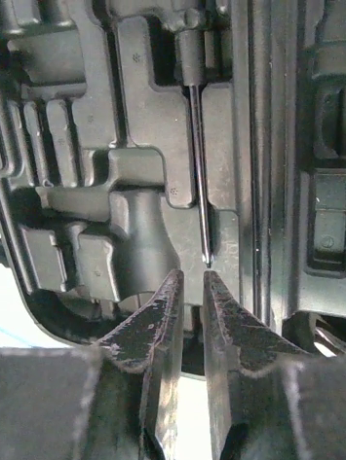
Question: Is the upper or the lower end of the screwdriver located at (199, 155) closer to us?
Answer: upper

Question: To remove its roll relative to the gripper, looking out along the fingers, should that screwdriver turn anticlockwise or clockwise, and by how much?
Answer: turn it clockwise by 6°

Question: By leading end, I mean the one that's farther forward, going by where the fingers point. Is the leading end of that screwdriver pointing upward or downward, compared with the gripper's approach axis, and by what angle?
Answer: up by 62°

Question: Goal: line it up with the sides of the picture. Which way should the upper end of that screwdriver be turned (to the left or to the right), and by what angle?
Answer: turn it right by 5°

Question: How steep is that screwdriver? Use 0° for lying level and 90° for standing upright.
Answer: 3°

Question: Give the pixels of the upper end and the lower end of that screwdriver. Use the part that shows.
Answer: (188, 29) and (208, 267)

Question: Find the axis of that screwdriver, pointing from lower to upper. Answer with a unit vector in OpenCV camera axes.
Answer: x=-0.11, y=-0.92, z=-0.37

